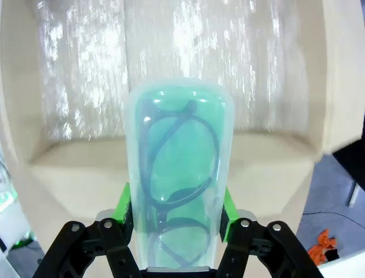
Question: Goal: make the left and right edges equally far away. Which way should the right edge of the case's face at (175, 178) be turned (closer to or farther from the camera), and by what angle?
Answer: 0°.

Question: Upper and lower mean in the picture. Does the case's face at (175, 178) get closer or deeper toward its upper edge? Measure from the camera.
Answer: Closer.

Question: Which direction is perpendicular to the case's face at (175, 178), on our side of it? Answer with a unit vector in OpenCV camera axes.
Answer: (0.03, 0.18, -0.98)

